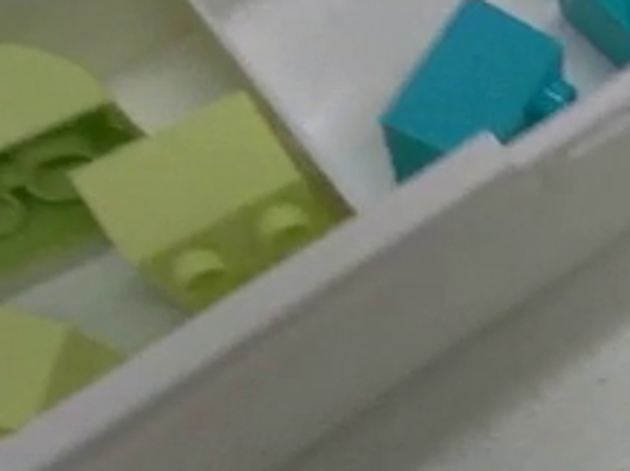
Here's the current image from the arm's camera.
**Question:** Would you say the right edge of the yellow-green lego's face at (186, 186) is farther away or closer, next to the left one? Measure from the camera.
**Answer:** closer

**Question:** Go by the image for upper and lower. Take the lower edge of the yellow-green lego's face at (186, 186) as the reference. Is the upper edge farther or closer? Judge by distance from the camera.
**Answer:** farther

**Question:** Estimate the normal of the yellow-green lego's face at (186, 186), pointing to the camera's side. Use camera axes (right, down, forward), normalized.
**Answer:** [-0.29, -0.35, -0.89]

